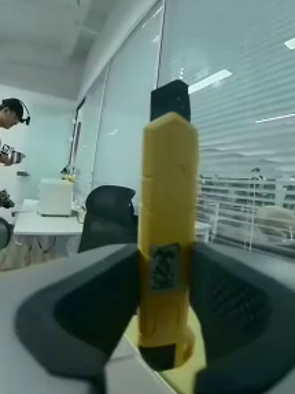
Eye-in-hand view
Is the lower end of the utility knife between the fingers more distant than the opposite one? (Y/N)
Y
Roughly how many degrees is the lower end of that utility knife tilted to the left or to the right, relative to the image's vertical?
2° left.
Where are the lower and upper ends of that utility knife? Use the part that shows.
(160, 370) and (172, 81)
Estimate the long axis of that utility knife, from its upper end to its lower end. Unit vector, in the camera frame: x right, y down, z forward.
[-0.03, 0.98, 0.19]
